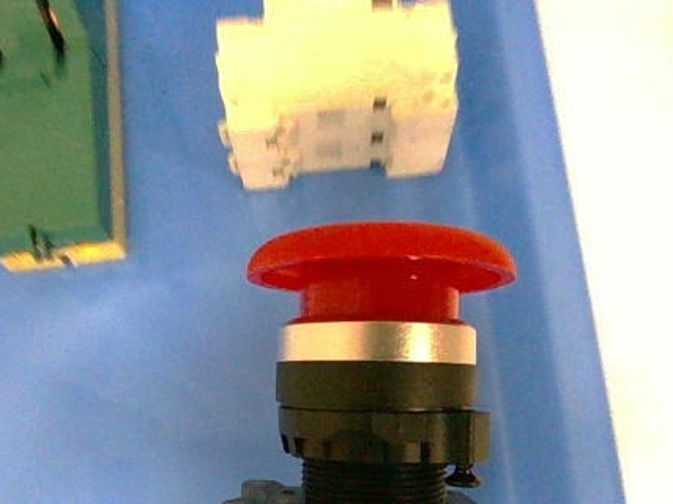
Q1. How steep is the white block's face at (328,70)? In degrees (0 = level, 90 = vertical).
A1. 3 deg

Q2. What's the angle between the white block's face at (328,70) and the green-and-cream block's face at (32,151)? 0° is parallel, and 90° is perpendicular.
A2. 2 deg

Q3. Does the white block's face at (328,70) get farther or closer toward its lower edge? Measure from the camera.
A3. closer

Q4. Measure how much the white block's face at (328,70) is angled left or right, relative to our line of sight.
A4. 1 deg left

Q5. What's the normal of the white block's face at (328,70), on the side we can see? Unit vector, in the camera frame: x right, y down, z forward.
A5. (0.00, -0.40, -0.92)

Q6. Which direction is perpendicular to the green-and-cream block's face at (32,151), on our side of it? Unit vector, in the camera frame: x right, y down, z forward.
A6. (0.03, -0.39, -0.92)

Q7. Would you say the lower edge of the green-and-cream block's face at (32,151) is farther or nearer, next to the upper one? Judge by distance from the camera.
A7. nearer

